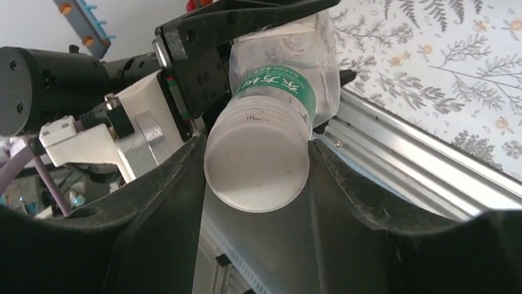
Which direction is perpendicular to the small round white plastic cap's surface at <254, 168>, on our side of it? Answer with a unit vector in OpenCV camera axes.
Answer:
[-0.15, 0.43, -0.89]
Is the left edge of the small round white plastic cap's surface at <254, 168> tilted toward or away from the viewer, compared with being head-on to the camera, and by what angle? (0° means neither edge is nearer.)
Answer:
Away by 11 deg.
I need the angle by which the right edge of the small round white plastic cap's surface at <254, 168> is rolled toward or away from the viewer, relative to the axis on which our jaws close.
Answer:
Toward by 8 deg.
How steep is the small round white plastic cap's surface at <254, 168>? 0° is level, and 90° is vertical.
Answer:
43 deg.
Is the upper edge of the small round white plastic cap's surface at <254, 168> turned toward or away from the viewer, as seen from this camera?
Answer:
Toward.
